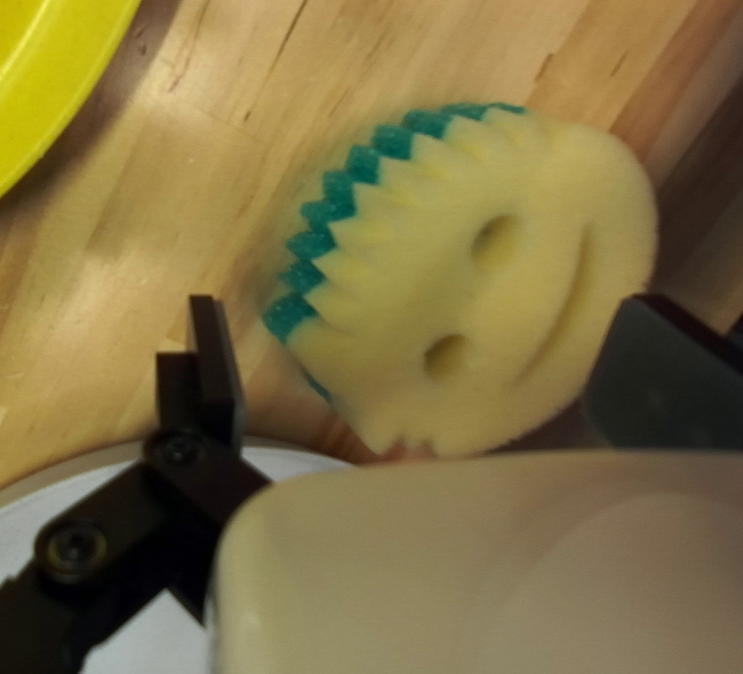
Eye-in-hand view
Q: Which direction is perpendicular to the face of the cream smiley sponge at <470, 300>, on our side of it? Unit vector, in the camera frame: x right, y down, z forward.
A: x=0.49, y=0.40, z=-0.78
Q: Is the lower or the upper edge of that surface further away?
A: The lower edge.
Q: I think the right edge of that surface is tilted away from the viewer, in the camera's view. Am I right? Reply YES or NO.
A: YES
